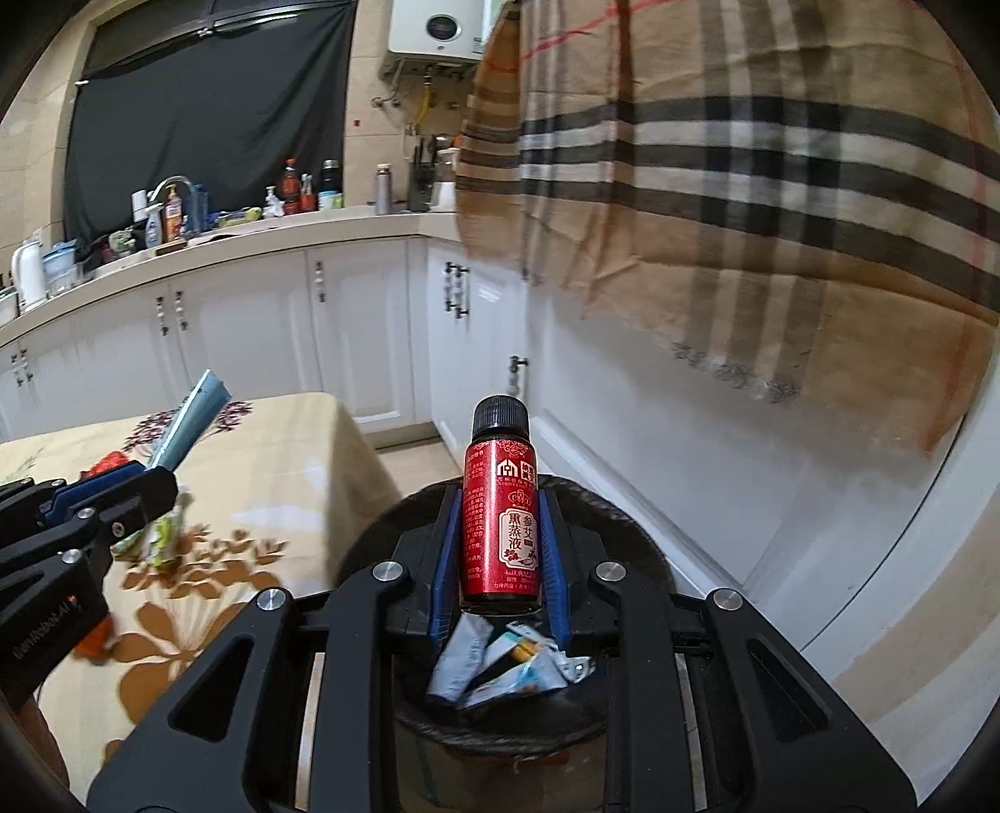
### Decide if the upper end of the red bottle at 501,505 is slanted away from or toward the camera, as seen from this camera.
Away from the camera

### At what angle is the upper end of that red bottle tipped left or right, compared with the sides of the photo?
Right by 2 deg

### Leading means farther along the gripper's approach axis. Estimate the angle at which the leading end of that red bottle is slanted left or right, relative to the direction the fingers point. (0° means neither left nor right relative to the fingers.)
Right by 3 deg

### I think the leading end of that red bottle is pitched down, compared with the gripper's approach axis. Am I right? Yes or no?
No

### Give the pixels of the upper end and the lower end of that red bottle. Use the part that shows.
506,395 and 496,615

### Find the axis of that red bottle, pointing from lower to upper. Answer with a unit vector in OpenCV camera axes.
(0.04, -0.75, 0.66)

